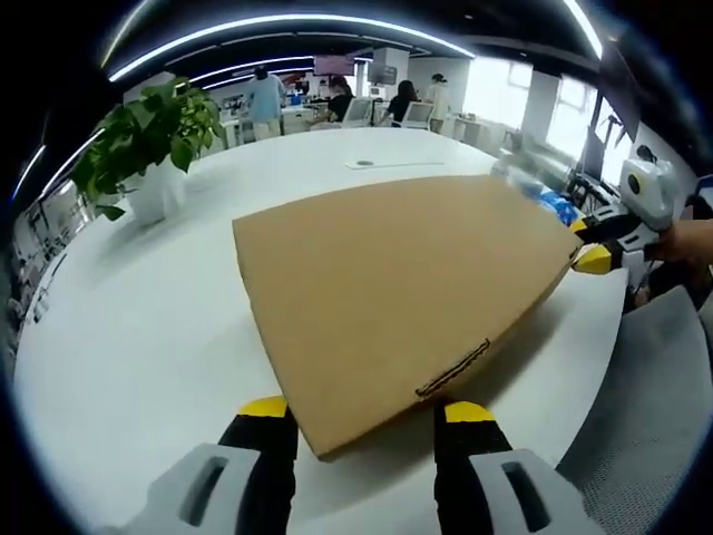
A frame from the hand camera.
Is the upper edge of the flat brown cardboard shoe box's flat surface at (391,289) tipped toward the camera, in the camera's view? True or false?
false
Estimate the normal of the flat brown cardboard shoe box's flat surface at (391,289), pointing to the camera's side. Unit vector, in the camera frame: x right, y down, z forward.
[0.03, -0.72, -0.70]
